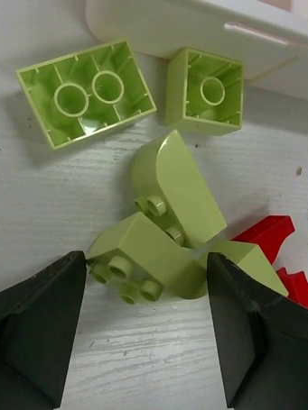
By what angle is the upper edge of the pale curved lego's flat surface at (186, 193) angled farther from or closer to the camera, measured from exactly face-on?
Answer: Farther by 5°
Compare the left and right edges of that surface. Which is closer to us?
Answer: Left
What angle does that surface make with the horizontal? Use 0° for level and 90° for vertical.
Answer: 2°
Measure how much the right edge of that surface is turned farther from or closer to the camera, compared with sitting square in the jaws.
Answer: Farther by 25°
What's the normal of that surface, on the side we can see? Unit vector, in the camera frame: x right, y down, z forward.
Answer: x=0.39, y=-0.05, z=-0.92
